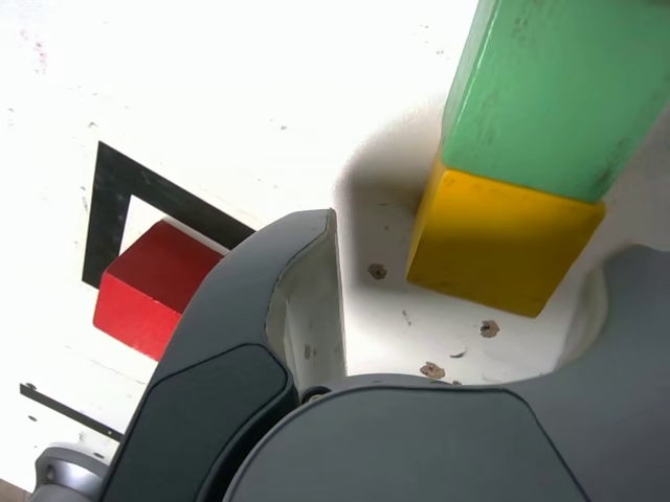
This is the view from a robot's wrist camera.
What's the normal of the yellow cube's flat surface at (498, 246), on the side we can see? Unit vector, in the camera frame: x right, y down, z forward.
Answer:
[-0.24, 0.56, -0.79]
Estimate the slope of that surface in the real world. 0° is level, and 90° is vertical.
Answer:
0°
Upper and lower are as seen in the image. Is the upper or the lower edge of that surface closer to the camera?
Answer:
upper
